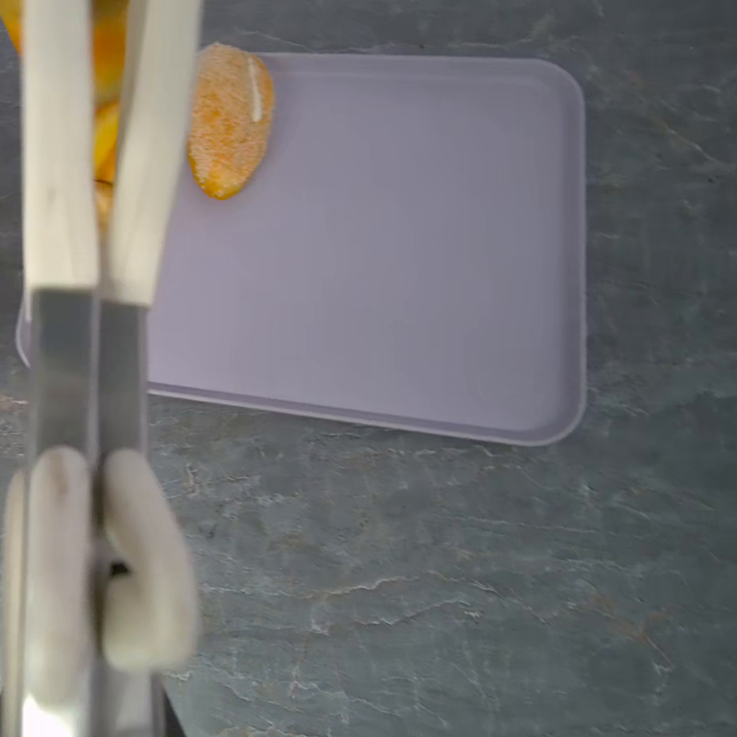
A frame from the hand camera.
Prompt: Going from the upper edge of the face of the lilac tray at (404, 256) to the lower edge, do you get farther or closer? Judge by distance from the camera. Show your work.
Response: Normal (right, down, forward): [0.35, -0.27, -0.89]
Result: closer

